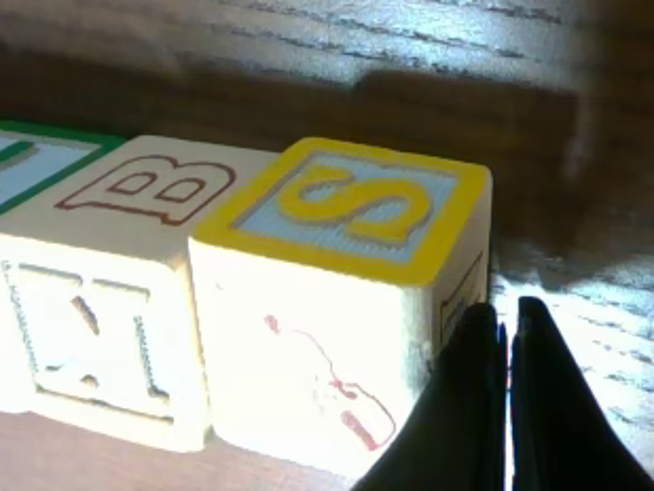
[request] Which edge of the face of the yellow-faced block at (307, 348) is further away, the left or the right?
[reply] Left
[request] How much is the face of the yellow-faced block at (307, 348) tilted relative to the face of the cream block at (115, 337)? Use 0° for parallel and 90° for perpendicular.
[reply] 3 deg
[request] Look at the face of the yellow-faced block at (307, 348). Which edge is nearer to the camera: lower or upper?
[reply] Upper
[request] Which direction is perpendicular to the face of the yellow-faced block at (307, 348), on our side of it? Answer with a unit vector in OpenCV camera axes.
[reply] x=-0.44, y=0.51, z=-0.74
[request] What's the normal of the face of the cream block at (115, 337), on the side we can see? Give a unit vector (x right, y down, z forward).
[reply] x=-0.39, y=0.51, z=-0.77
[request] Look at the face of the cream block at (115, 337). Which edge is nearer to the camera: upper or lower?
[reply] Upper
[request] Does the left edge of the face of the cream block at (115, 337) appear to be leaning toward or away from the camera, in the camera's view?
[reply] Away
